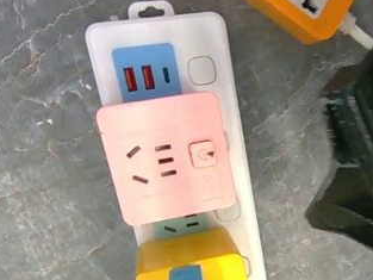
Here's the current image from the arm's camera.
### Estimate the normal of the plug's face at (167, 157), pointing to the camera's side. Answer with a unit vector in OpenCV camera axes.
[0.07, 0.06, -1.00]

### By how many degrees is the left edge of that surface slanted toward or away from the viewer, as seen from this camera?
2 degrees toward the viewer.

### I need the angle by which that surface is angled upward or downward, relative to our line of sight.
5 degrees downward.

